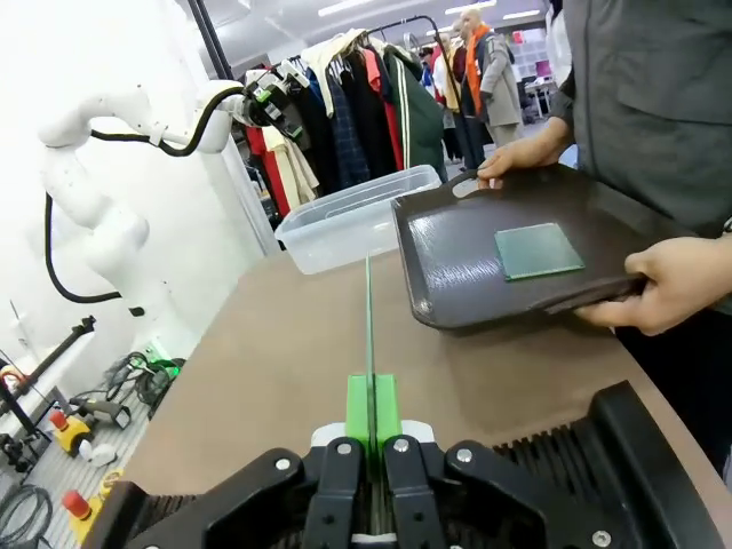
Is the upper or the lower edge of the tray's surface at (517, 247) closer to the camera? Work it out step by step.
Normal (right, down, forward): [-0.33, -0.84, -0.43]
Result: Lower
